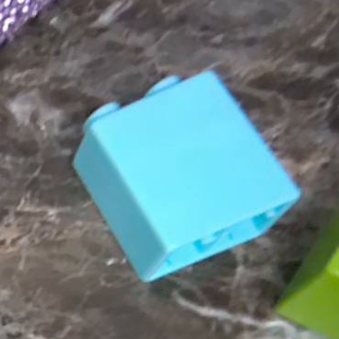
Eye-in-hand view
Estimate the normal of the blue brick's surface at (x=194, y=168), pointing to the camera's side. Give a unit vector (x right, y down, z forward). x=0.32, y=-0.54, z=-0.77
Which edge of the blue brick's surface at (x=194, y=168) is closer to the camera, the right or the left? Left.
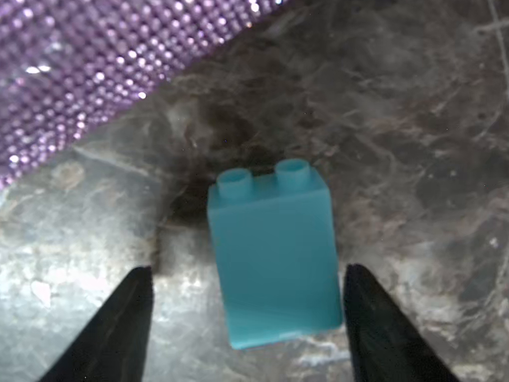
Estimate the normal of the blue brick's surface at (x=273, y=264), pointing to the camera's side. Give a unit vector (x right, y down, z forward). x=0.07, y=0.41, z=-0.91
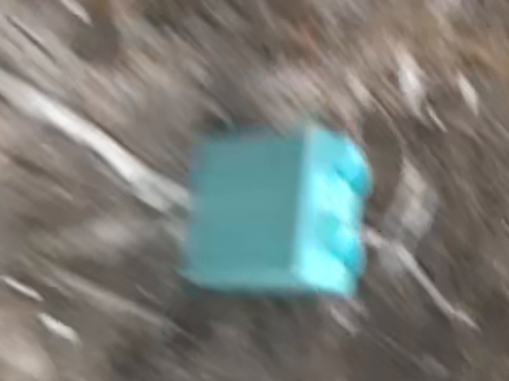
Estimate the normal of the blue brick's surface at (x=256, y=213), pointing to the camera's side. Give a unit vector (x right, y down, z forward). x=-0.71, y=-0.20, z=-0.68
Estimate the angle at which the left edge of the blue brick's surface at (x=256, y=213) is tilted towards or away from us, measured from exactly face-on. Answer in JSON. {"direction": "away", "degrees": 46}
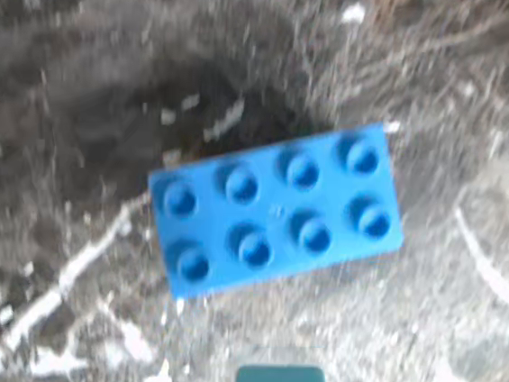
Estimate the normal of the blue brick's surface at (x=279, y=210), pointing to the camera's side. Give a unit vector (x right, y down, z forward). x=0.08, y=0.03, z=-1.00
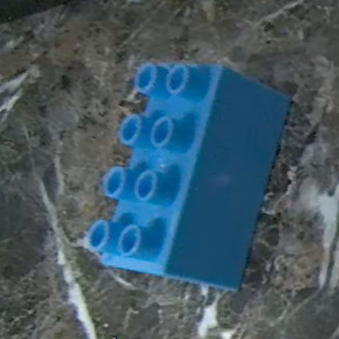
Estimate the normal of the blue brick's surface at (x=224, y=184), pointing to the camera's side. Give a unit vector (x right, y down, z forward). x=0.46, y=0.03, z=-0.89
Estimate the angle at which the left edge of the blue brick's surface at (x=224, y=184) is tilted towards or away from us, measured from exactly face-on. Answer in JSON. {"direction": "towards", "degrees": 30}
